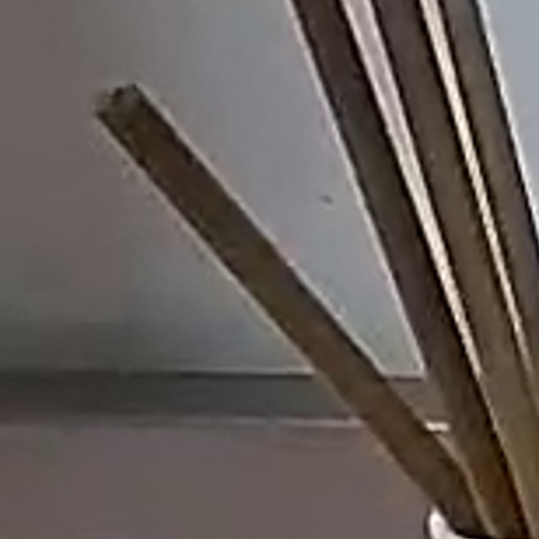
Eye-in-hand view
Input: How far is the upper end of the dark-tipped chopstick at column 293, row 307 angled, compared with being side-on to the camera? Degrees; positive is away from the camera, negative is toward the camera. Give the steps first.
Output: Ends: upper column 109, row 91; lower column 478, row 523
Axis, lower to upper (right, down, forward): x=-0.62, y=-0.72, z=-0.33
Result: -21
